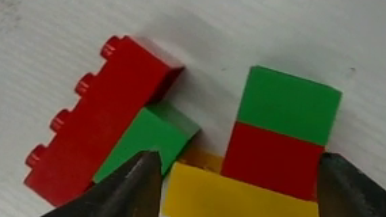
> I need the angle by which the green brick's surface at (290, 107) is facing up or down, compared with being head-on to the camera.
5° down
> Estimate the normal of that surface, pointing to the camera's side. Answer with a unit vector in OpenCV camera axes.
x=-0.16, y=0.09, z=-0.98
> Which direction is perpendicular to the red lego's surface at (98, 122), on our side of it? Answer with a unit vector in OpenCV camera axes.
x=-0.16, y=0.09, z=-0.98
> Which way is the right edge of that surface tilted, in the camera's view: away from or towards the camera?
Towards
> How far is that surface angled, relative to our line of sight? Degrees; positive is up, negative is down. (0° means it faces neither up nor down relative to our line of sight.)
-7
